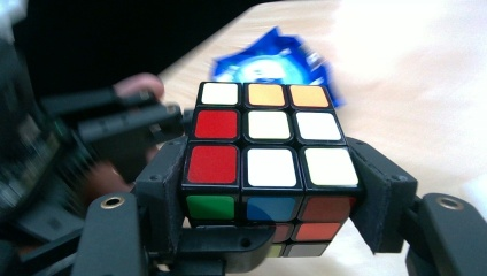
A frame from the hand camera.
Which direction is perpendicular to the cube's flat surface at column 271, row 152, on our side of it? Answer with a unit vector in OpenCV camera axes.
x=0.05, y=-0.67, z=-0.74
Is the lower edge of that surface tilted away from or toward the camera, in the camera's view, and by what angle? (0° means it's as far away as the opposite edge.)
39° toward
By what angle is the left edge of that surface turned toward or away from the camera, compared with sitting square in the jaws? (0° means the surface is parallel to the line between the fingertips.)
2° toward
